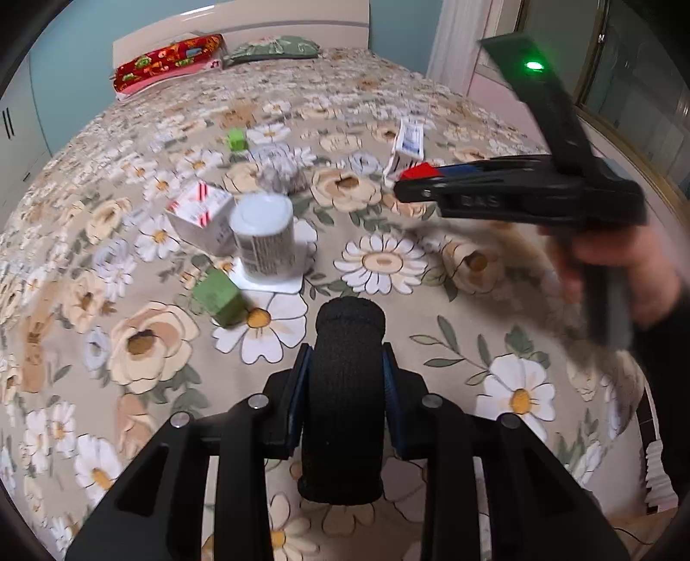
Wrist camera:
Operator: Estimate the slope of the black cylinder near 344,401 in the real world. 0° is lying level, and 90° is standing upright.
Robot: 0 degrees
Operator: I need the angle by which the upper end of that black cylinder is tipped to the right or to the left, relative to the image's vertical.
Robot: 2 degrees right
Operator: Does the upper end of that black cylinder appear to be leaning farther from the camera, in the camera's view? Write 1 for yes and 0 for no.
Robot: 1
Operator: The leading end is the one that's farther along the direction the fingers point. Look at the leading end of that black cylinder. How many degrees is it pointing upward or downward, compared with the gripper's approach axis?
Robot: 40 degrees up
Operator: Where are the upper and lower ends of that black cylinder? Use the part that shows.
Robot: 348,296 and 340,504
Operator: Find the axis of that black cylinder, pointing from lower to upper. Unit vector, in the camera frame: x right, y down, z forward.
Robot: (0.04, -0.81, 0.59)
